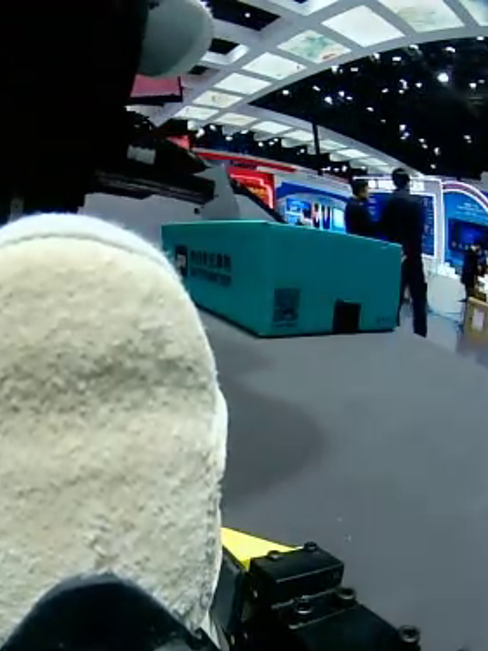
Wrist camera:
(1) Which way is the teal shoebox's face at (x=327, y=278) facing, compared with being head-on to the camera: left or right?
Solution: Right
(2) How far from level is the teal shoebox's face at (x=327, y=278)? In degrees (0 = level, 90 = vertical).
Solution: 90°
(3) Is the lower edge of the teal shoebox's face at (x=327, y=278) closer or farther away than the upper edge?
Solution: Farther away
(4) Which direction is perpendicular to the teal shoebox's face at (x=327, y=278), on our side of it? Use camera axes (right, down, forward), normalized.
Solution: [0.52, 0.24, -0.82]
